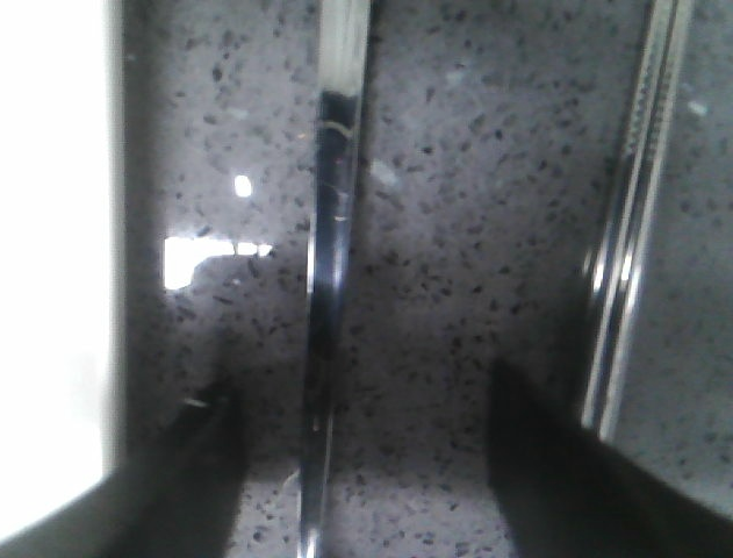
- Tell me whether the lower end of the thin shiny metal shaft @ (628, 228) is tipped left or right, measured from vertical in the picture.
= Left
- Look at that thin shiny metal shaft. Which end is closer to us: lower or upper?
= Upper
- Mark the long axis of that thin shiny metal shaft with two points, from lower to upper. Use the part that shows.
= (591, 436) and (669, 0)
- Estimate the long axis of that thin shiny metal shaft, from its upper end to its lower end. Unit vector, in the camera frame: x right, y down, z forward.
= [-0.07, 0.96, 0.25]
